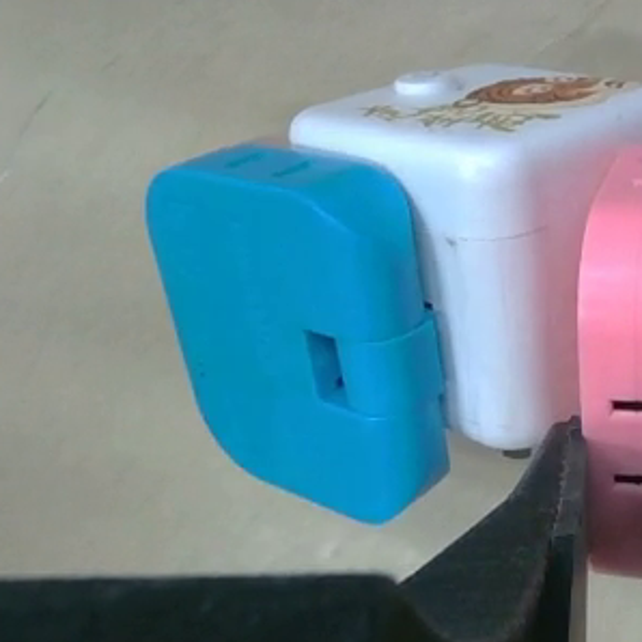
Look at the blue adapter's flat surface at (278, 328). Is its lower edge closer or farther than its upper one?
Farther
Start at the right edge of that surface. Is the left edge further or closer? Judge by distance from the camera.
Further
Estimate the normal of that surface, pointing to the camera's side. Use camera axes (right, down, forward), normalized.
[-0.68, 0.42, -0.60]
